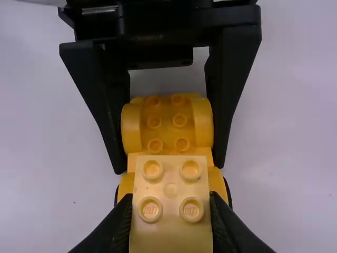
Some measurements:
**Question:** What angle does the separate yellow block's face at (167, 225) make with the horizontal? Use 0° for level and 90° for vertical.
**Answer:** 5 degrees

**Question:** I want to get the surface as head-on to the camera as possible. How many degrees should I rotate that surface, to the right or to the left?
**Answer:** 0 degrees

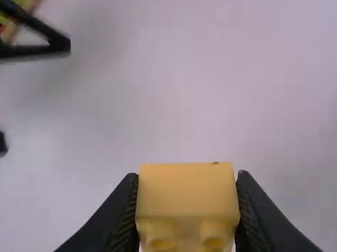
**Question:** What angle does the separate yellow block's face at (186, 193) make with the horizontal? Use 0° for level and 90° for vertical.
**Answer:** 39 degrees

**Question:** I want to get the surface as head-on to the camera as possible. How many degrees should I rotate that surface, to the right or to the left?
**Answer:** turn it 2 degrees right

